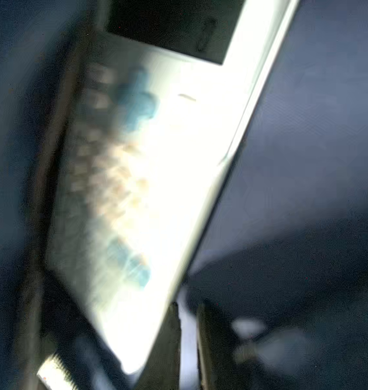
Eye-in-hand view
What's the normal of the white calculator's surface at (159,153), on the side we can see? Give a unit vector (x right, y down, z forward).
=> x=-0.51, y=0.12, z=-0.85
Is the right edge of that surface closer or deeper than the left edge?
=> closer
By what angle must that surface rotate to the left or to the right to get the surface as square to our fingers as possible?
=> turn it 31 degrees to the right
